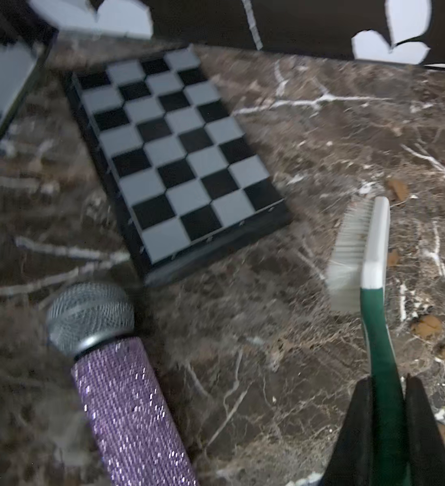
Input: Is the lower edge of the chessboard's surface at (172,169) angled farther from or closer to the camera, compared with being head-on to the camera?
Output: Closer.
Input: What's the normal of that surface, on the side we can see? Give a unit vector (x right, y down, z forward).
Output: (-0.28, -0.42, -0.87)
